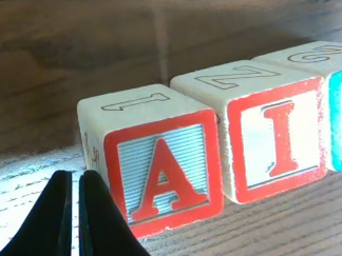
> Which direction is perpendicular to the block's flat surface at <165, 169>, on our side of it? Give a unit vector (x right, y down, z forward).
(0.41, 0.28, -0.87)
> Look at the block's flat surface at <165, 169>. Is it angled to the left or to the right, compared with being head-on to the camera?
Right.
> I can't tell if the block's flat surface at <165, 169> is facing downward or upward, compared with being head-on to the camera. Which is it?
Down.
